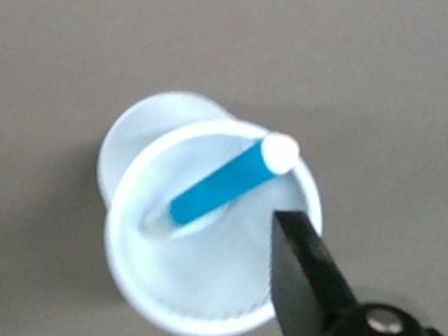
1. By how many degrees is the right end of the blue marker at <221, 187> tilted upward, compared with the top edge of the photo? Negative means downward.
31
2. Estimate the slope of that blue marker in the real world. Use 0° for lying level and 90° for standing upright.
55 deg
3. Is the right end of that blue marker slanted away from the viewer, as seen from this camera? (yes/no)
No
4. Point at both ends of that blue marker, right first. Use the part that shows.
<273, 156> and <169, 218>
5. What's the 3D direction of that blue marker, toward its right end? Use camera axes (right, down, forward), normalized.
x=0.46, y=-0.30, z=-0.84
